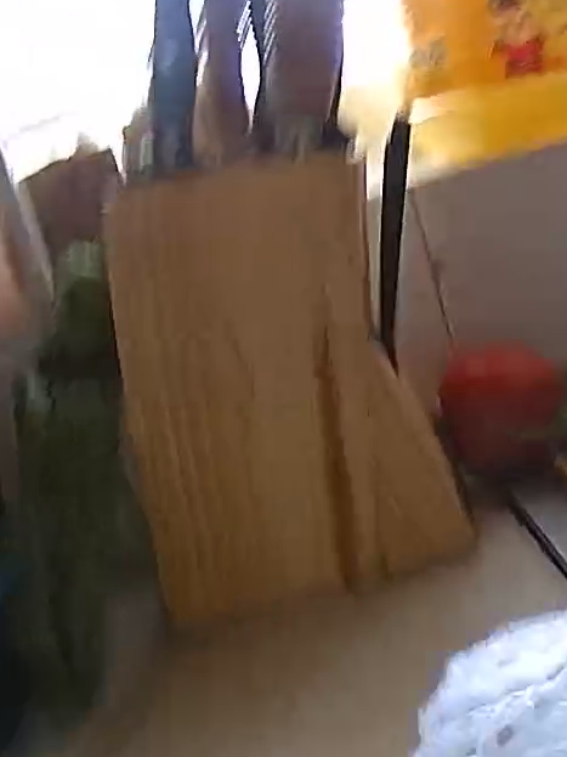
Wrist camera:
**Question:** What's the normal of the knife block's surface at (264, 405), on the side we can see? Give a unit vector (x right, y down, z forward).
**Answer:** (-0.08, 0.29, -0.95)

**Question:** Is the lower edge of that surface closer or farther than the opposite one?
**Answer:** Farther.

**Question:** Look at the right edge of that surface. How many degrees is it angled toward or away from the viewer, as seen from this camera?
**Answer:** Toward by 6°.

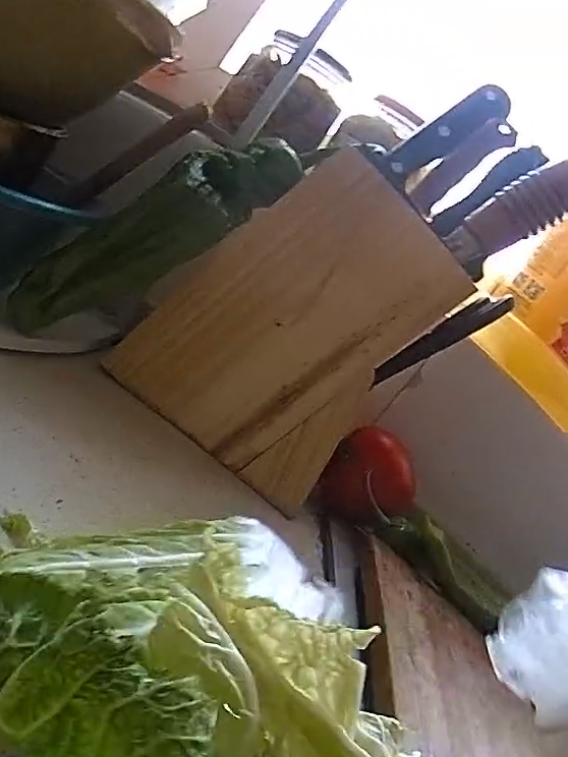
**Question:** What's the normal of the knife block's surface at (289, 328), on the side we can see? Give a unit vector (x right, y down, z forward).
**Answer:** (-0.13, 0.16, -0.98)

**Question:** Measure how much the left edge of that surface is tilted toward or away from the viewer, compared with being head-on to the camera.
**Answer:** Away by 7°.

